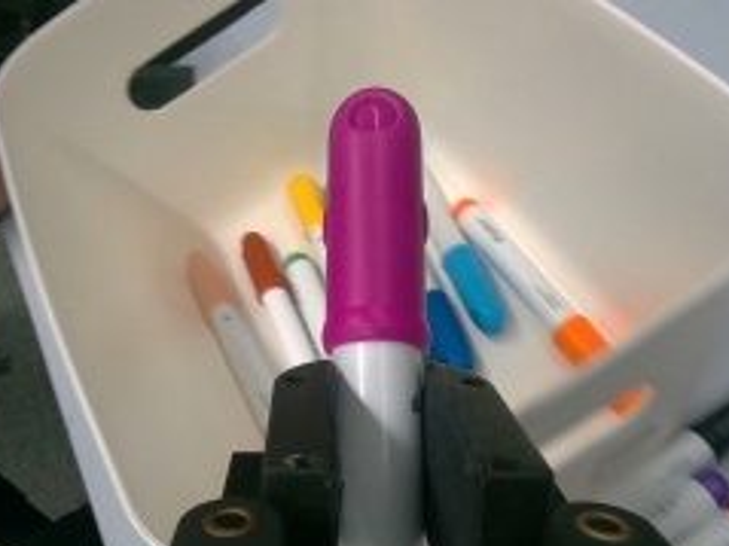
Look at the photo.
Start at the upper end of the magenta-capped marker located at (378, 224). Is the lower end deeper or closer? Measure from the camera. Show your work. Ends: lower (376, 350); upper (382, 89)
Axis, upper to lower (right, down, forward): x=-0.02, y=0.94, z=-0.34
Result: closer
